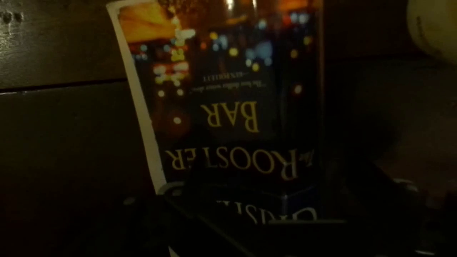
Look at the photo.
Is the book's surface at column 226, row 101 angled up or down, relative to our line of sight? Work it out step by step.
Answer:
Normal (right, down, forward): (-0.36, 0.33, -0.87)
Result: down
